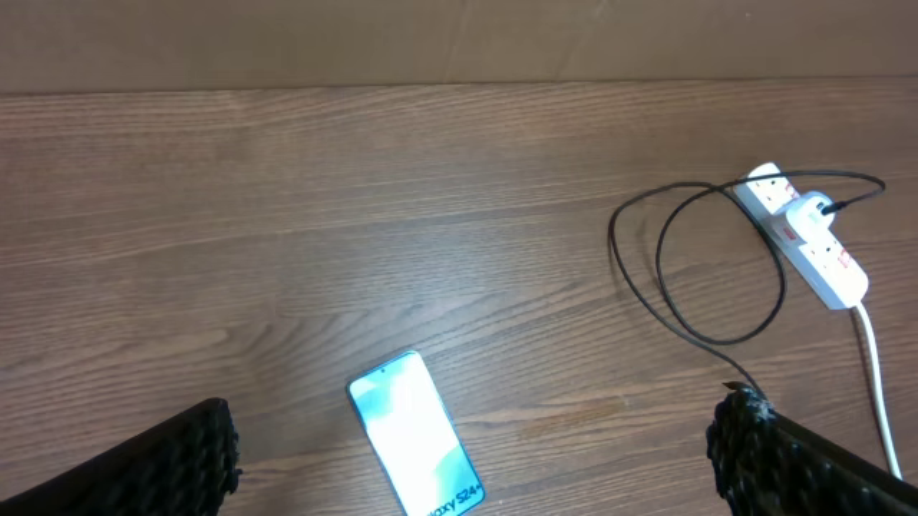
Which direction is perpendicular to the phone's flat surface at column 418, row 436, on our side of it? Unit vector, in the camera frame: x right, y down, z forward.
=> [0.20, -0.23, -0.95]
